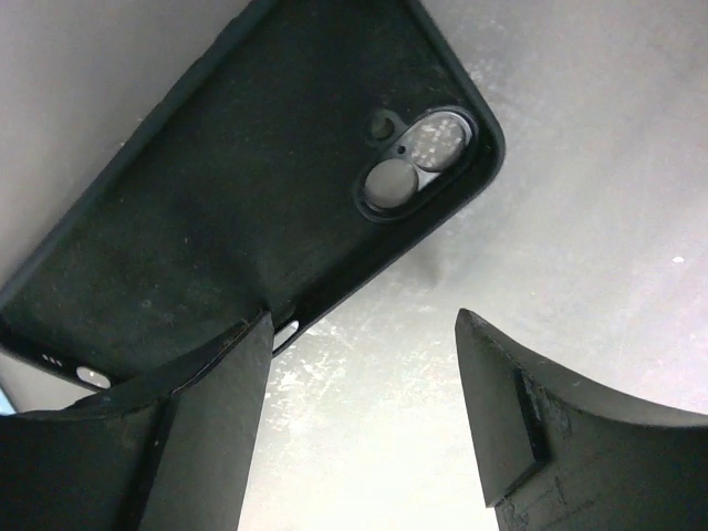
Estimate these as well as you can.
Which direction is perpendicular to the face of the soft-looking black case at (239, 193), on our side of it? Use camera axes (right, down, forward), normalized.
(0.17, 0.58, -0.80)
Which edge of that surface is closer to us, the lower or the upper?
Upper
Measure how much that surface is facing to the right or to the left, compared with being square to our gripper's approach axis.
Right by 12 degrees
